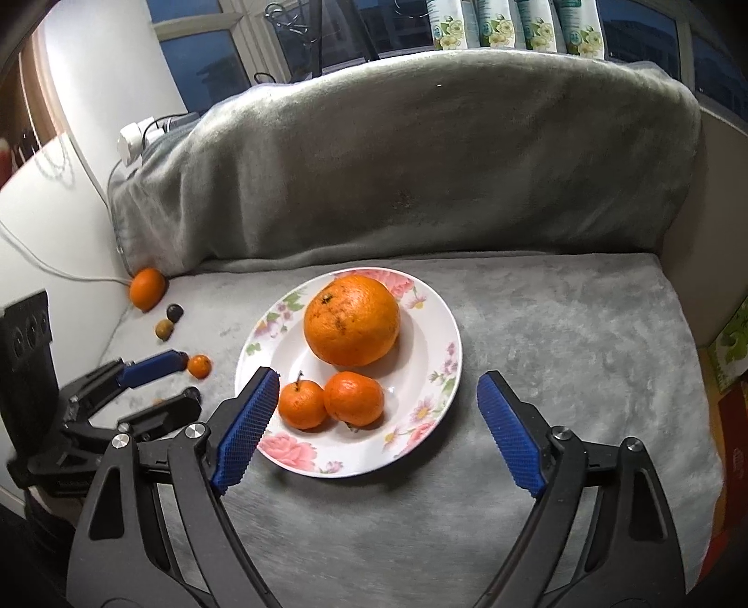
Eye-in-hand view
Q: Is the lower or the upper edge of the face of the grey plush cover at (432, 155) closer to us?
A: upper
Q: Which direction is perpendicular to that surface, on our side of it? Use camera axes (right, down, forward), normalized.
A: x=-0.21, y=0.78, z=-0.59
